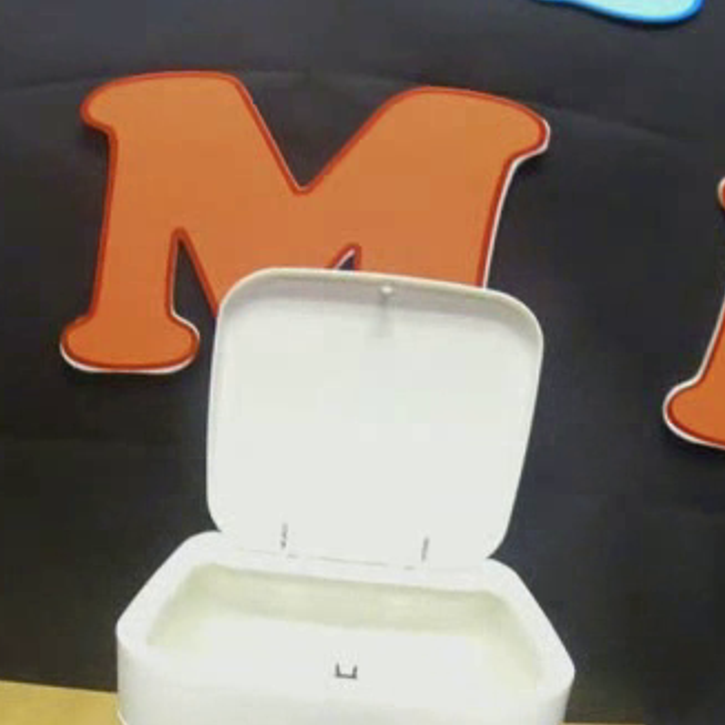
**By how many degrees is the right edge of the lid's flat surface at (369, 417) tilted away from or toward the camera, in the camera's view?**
2 deg toward the camera

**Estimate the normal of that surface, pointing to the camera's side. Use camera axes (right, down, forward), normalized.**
[-0.04, 0.04, -1.00]

